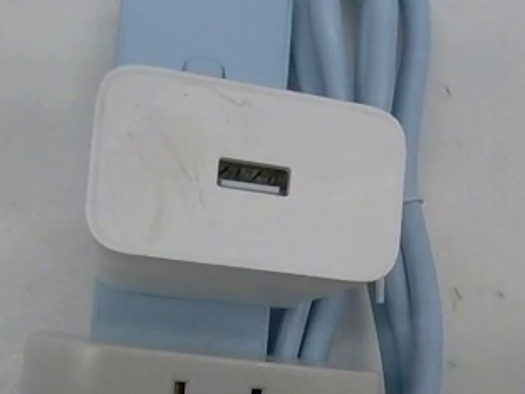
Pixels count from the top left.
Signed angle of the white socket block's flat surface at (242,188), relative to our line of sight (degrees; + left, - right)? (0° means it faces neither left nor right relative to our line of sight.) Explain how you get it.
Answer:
Normal (right, down, forward): [0.19, -0.24, -0.95]
Result: -10
